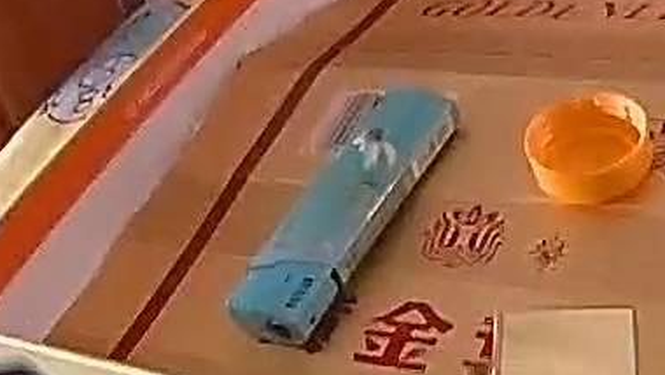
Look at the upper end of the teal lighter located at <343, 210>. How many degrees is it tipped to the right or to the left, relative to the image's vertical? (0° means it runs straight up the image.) To the right by 33 deg.
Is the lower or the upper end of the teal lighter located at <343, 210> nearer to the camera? The lower end.
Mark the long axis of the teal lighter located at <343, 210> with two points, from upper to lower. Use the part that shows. <429, 83> and <259, 340>
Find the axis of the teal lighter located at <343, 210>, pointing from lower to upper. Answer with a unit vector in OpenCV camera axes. x=0.48, y=-0.70, z=0.52
